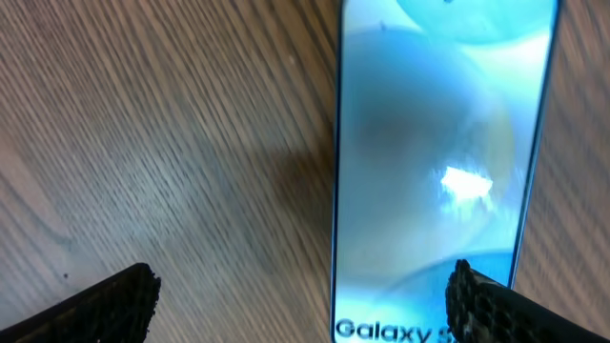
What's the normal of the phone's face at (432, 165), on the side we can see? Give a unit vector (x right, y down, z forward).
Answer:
[-0.11, 0.22, -0.97]
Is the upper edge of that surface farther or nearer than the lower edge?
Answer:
nearer
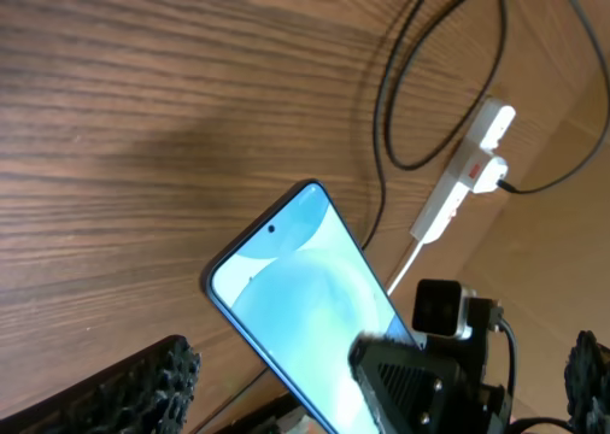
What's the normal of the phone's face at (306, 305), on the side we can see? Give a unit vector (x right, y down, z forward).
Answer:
[0.59, 0.02, -0.81]
